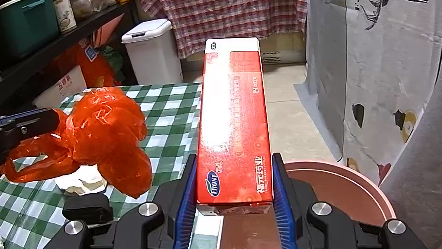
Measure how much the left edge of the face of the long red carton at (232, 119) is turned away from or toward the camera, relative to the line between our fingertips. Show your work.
Normal (right, down, forward): x=-0.09, y=-0.50, z=-0.86
Line between the fingertips: x=1.00, y=0.01, z=-0.05
Result: Away by 3 deg.
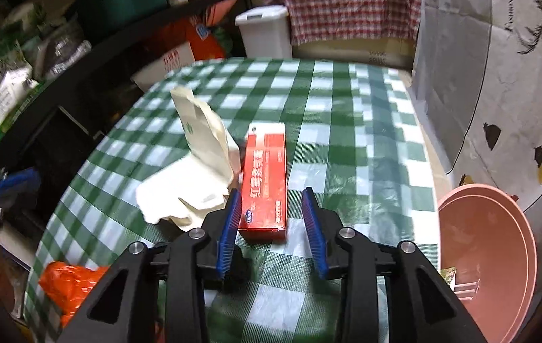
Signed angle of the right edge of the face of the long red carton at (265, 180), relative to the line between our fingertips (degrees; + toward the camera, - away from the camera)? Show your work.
Normal (right, down, forward): x=-0.06, y=-0.57, z=-0.82
Line between the fingertips: x=1.00, y=0.00, z=0.00
Result: 4
